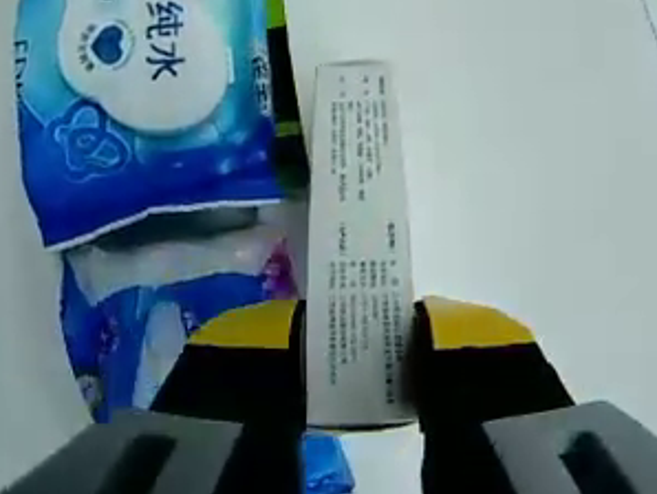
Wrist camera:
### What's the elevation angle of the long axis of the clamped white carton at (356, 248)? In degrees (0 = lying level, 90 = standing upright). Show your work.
Ends: lower (356, 431); upper (357, 62)
Axis, upper to lower (right, down, forward): x=-0.03, y=0.94, z=-0.34
Up: x=0.10, y=0.05, z=-0.99
Result: 23 deg.

